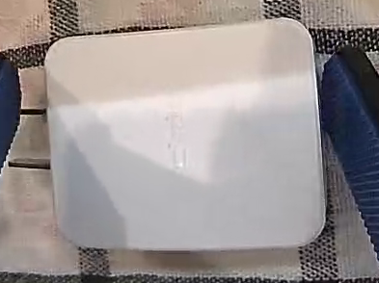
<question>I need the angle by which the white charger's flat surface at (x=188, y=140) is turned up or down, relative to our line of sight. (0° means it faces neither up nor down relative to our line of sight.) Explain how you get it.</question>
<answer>Normal (right, down, forward): x=-0.23, y=0.12, z=-0.96
Result: 7 deg down</answer>
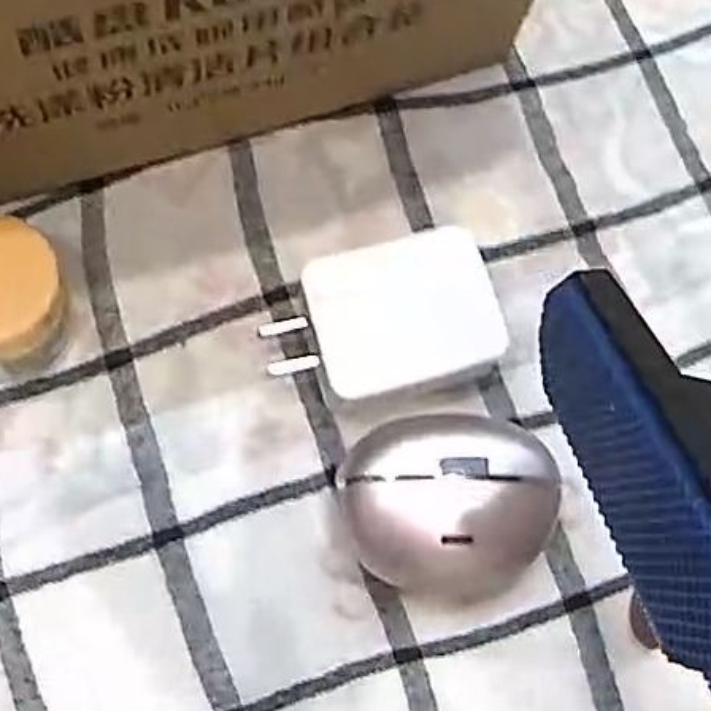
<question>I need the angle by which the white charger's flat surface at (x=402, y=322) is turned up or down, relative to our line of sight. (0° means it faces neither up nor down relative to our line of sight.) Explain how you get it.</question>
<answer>Normal (right, down, forward): x=0.11, y=-0.29, z=-0.95
Result: 19 deg up</answer>
